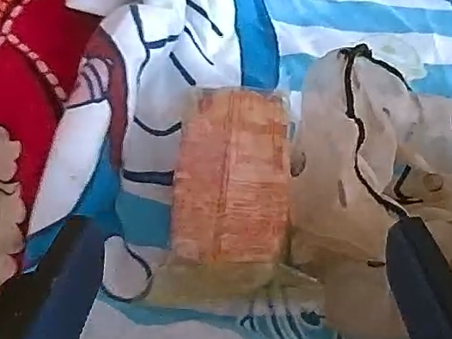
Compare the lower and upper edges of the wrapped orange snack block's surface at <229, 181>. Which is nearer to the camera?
lower

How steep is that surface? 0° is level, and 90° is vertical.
11 deg

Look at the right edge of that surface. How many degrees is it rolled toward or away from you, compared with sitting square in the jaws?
1 deg toward

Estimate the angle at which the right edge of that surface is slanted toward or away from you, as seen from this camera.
2 deg toward

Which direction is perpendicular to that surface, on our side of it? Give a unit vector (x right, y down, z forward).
[-0.04, -0.61, -0.79]

